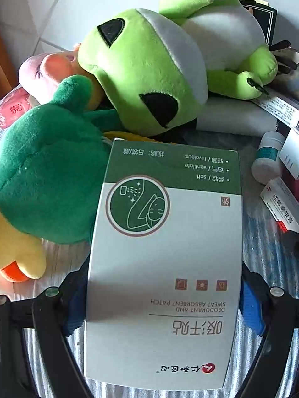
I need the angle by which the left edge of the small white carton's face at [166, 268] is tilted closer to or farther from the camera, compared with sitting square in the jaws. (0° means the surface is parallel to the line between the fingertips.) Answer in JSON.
{"direction": "farther", "degrees": 2}
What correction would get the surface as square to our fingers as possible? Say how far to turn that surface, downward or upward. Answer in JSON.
{"turn": "down", "degrees": 36}
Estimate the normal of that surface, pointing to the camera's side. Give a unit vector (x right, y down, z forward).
(-0.09, -0.36, -0.93)
